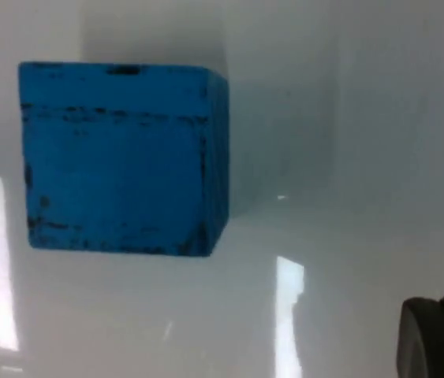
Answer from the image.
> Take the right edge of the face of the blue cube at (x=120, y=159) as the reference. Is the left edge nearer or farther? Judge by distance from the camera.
farther
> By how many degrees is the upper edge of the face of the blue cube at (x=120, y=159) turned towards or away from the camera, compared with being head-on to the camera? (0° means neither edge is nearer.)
1° towards
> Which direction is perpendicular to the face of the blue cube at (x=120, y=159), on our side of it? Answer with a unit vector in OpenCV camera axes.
[-0.15, 0.08, -0.99]
